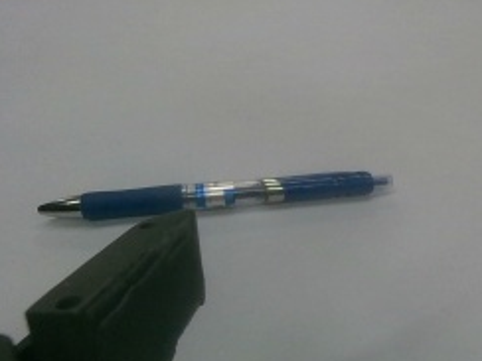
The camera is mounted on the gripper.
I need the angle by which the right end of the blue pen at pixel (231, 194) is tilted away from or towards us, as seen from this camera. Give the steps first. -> Ends: right (390, 180); left (38, 211)
Axis, left to right (right, down, forward): (1.00, -0.09, 0.04)
Result: away by 1 degree
